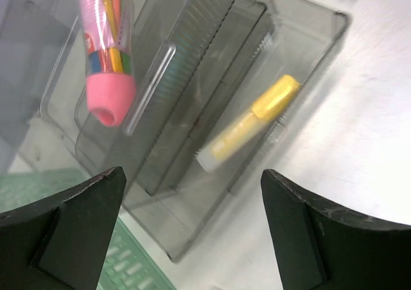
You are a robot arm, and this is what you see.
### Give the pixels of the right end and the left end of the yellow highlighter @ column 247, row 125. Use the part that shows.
column 297, row 81 and column 201, row 166

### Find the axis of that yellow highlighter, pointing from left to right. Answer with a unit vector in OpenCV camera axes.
x=0.68, y=-0.63, z=-0.37

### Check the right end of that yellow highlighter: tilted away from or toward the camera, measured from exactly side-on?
toward the camera

